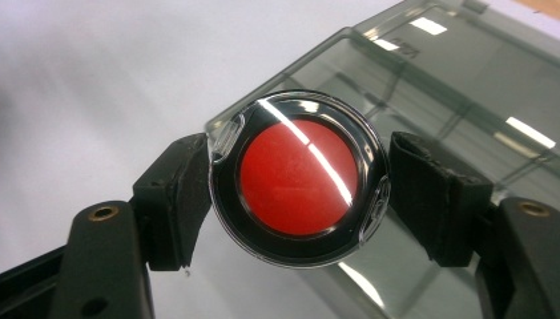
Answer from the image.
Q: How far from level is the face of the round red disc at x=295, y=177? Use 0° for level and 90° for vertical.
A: 17°
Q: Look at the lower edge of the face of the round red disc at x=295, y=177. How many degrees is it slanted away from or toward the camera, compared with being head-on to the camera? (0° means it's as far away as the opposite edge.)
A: toward by 9°
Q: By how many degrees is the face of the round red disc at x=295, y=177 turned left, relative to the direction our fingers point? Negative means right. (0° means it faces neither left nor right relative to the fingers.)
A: 5
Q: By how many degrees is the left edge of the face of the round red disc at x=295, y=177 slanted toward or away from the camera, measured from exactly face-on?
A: 0°
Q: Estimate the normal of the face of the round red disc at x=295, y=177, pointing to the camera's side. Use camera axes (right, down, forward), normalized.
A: x=-0.06, y=-0.21, z=-0.97
